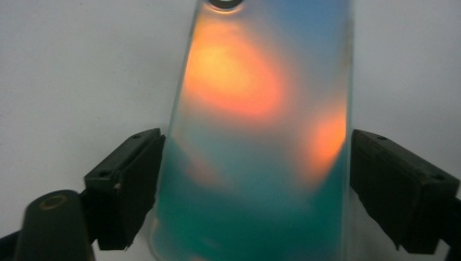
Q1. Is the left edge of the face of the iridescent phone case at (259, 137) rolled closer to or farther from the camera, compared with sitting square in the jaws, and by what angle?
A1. Farther by 3 degrees.

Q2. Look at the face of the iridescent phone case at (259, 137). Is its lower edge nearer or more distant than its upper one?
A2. Nearer.

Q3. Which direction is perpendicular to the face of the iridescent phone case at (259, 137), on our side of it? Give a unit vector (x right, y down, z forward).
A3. x=-0.03, y=-0.28, z=-0.96

